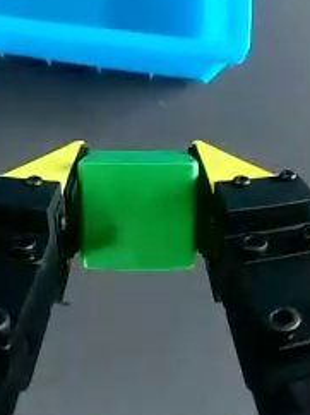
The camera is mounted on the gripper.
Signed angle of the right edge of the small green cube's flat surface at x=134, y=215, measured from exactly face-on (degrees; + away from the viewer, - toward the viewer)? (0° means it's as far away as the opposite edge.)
0
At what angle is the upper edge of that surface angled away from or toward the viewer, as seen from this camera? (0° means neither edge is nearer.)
14° toward the viewer.
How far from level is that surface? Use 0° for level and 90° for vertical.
7°.
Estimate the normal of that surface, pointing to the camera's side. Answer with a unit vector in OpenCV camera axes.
(0.06, 0.21, -0.98)
